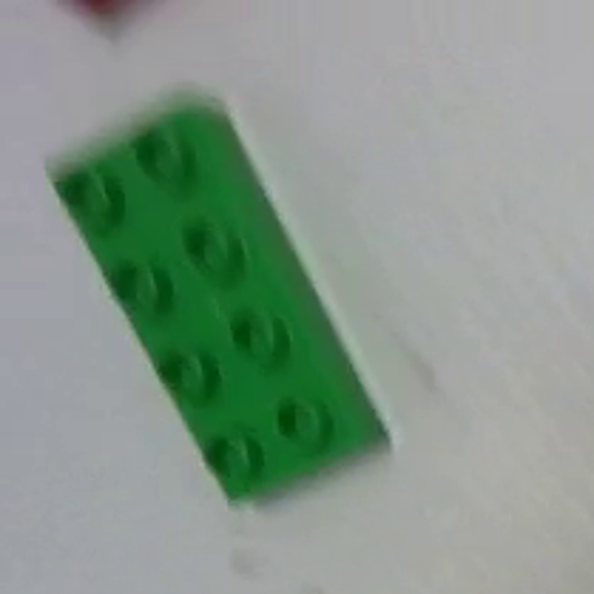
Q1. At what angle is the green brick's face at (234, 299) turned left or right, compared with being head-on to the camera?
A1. 29 deg left

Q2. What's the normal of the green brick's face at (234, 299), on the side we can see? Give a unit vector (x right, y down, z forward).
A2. [-0.45, -0.04, -0.89]

